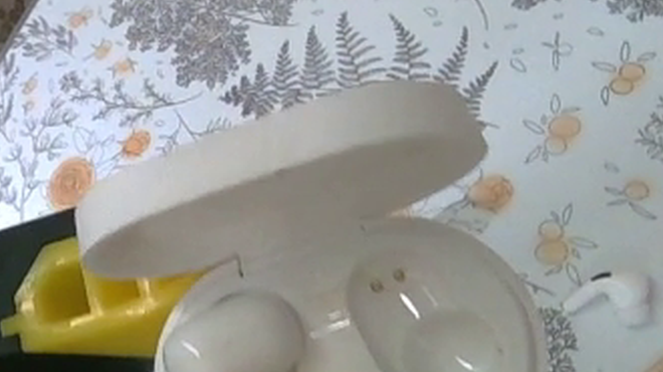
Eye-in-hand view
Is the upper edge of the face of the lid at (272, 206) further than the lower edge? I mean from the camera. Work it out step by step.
Normal (right, down, forward): (0.32, 0.88, -0.35)
Result: no
